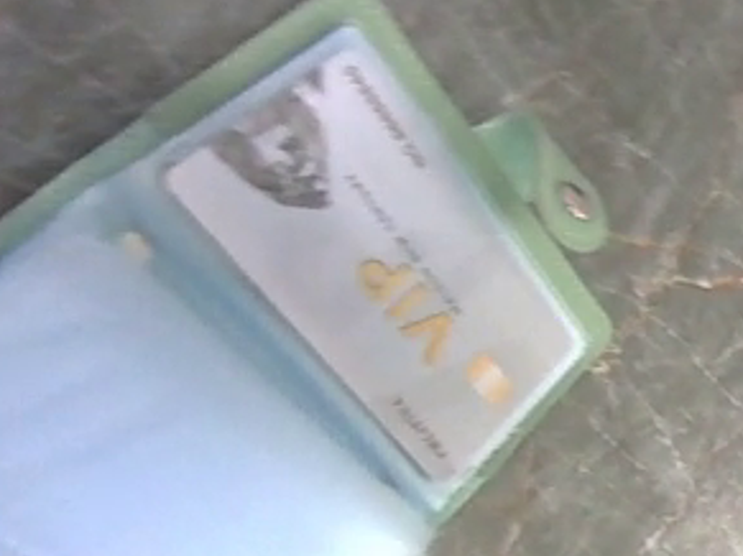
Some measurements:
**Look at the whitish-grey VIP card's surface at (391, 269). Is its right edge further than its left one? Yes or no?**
Yes.

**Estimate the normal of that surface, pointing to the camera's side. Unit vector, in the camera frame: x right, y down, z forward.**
(0.46, -0.10, -0.88)

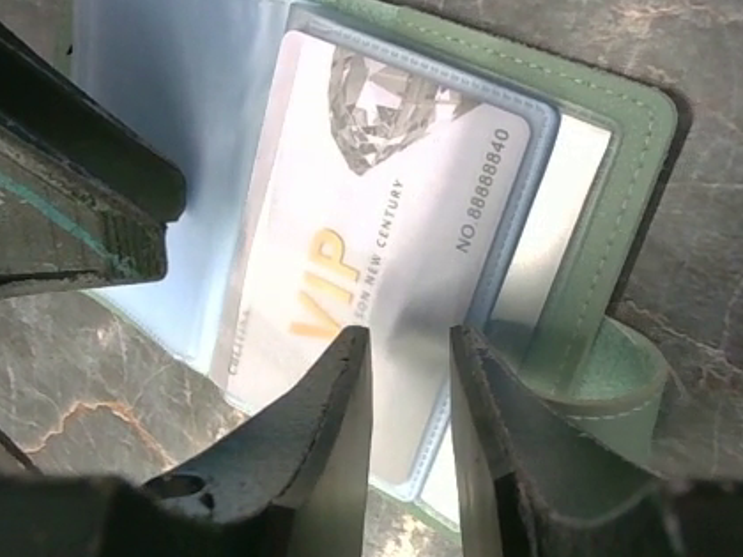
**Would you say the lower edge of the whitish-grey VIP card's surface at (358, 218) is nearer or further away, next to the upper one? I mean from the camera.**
Further away.

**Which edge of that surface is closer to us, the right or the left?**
Right.

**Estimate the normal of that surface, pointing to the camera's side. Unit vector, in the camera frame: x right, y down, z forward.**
(-0.56, 0.19, -0.81)

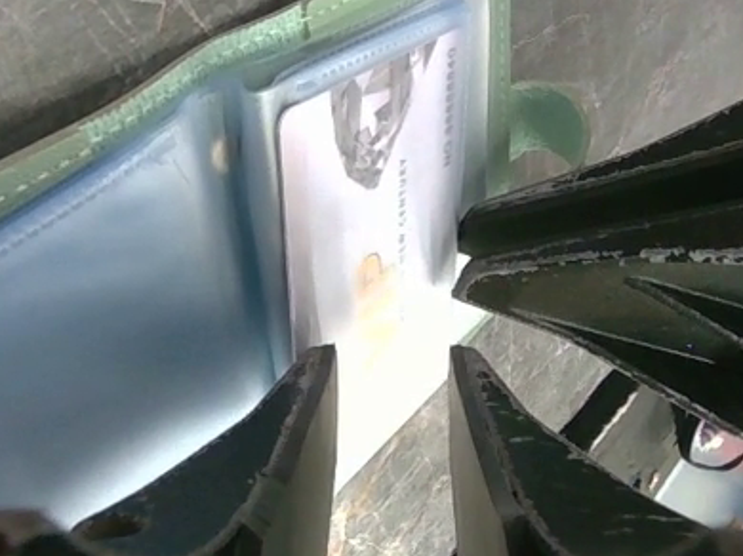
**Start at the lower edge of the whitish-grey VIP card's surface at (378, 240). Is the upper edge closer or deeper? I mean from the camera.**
Closer.

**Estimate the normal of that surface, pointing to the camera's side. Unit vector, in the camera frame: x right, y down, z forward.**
(0.78, 0.33, -0.53)

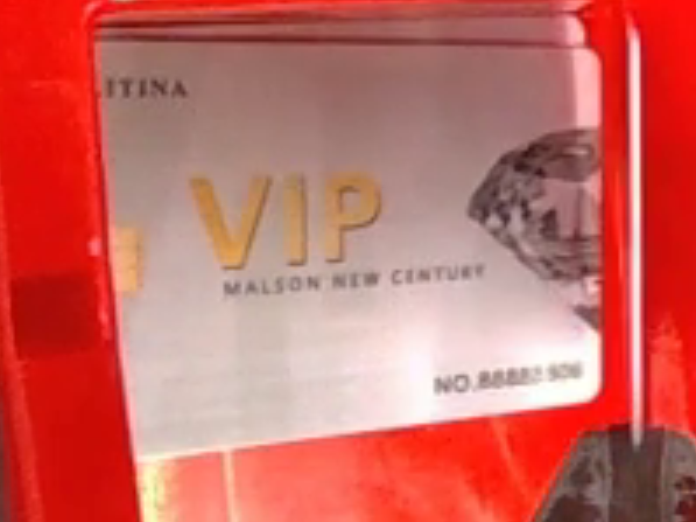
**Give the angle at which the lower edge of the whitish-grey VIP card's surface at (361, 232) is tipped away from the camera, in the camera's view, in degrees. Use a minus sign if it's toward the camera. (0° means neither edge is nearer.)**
6

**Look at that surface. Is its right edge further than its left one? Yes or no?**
Yes.

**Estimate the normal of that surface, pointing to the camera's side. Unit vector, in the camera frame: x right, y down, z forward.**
(0.36, 0.11, -0.92)

